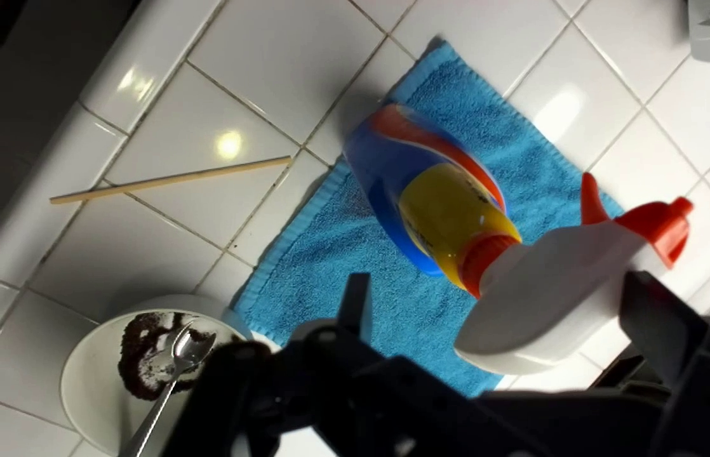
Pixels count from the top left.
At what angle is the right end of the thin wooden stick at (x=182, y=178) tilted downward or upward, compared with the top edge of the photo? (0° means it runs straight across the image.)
10 degrees up

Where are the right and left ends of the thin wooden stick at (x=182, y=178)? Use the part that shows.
(x=291, y=158) and (x=50, y=201)

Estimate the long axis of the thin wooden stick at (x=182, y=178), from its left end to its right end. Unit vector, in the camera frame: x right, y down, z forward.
(0.98, -0.20, 0.04)

